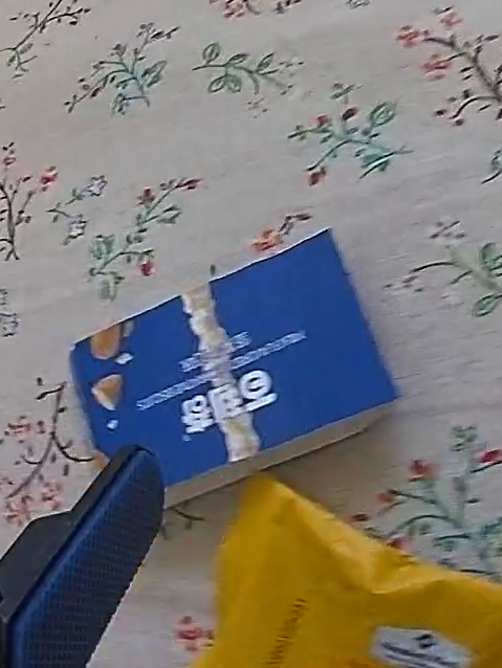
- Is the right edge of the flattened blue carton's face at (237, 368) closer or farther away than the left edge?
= Closer.
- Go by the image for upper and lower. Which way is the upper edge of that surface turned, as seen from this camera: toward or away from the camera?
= Away.
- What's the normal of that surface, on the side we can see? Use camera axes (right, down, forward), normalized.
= x=-0.37, y=-0.32, z=-0.87
